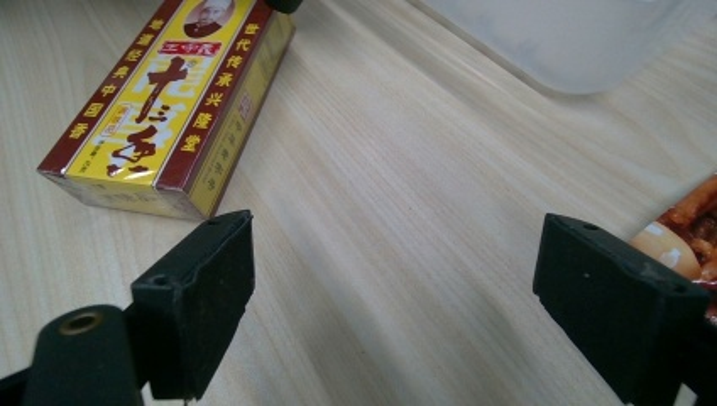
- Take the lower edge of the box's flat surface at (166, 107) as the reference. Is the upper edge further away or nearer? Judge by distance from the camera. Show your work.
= Normal (right, down, forward): [-0.07, -0.48, -0.87]
Result: further away
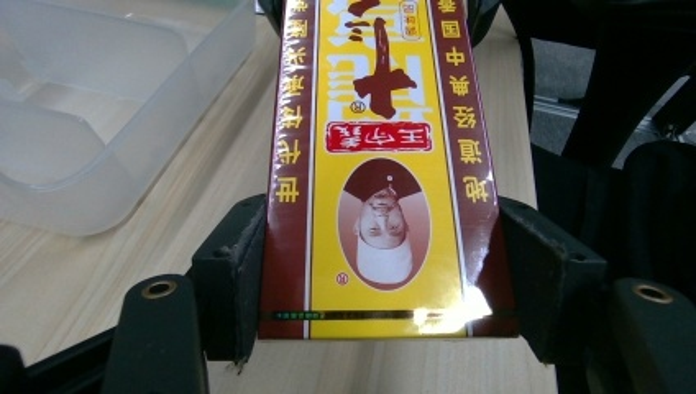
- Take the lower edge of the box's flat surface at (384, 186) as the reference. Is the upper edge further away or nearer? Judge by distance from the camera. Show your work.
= Normal (right, down, forward): [0.00, -0.34, -0.94]
Result: further away
